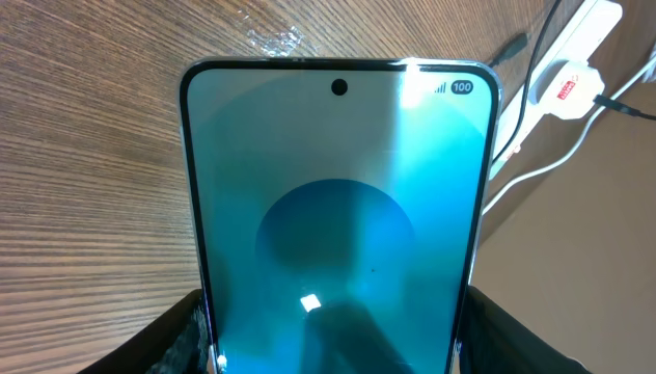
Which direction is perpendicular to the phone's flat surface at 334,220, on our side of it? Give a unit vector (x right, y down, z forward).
x=0.00, y=0.32, z=-0.95

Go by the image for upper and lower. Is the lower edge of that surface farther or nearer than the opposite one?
Farther.

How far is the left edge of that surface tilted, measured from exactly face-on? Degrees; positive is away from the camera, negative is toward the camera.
-1

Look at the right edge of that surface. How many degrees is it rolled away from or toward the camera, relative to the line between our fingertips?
1° away.

